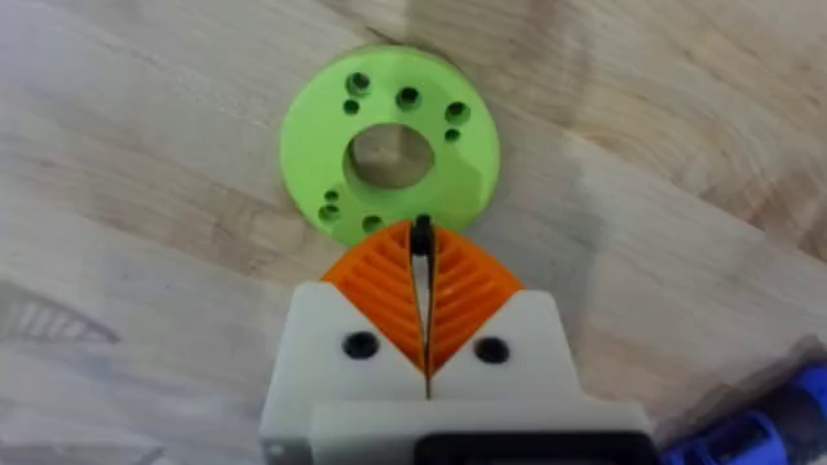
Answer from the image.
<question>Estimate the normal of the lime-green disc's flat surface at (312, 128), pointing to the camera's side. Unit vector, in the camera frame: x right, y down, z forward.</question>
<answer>x=0.00, y=0.53, z=-0.85</answer>
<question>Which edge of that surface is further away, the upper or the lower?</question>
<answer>lower</answer>
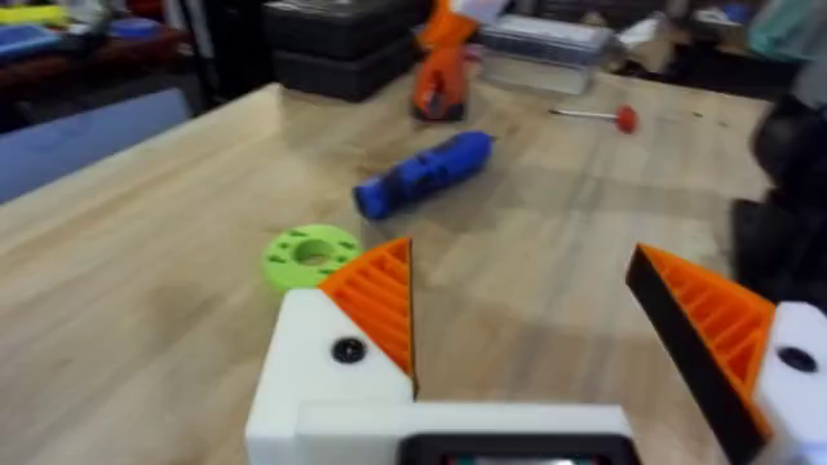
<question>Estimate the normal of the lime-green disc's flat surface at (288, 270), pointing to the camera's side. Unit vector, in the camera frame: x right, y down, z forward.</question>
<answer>x=-0.01, y=-0.79, z=-0.61</answer>
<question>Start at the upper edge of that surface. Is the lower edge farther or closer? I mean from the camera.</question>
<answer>closer</answer>
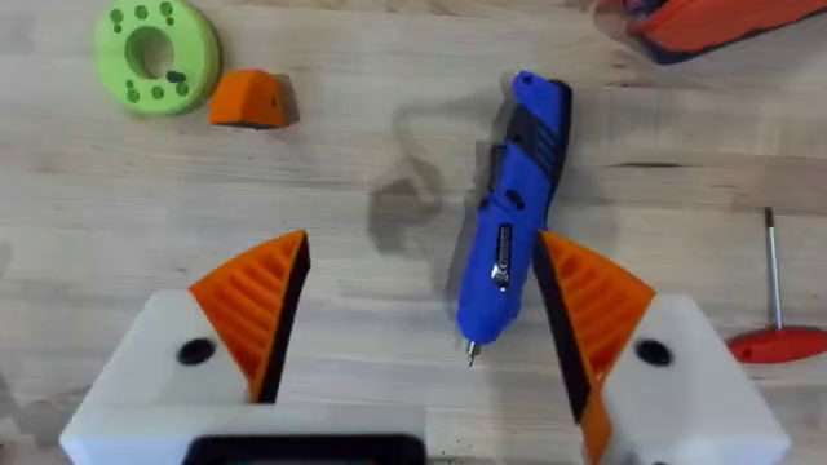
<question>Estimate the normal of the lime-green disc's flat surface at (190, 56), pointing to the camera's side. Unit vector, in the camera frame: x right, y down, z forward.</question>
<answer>x=-0.06, y=0.18, z=-0.98</answer>
